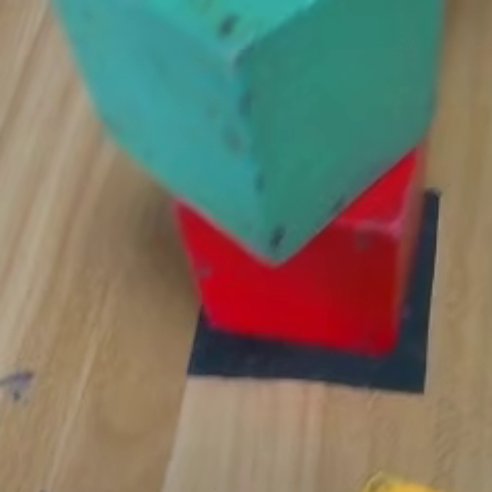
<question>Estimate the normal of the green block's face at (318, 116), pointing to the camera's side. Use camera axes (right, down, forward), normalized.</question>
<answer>x=0.66, y=0.50, z=-0.56</answer>
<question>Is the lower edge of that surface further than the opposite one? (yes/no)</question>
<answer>yes</answer>
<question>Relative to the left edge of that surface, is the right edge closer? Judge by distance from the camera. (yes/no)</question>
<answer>no</answer>
